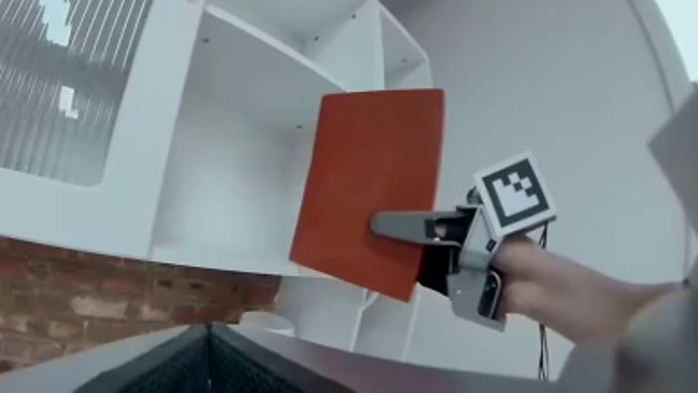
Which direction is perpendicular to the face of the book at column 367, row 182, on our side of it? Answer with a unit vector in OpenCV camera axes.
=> x=-0.39, y=-0.15, z=-0.91
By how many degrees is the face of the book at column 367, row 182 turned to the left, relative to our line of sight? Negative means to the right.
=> 20
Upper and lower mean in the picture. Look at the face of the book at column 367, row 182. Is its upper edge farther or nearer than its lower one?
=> farther
